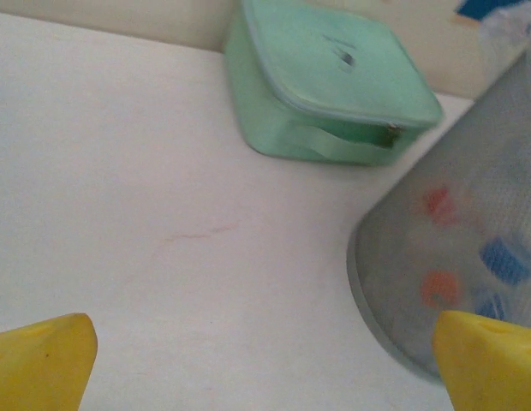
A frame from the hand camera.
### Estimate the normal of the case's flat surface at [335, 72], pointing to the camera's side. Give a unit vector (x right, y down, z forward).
[0.37, -0.50, -0.78]

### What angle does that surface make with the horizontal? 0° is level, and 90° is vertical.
1°.

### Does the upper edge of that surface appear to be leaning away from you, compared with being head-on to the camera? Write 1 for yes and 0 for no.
1

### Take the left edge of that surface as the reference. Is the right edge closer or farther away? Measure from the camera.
Farther away.

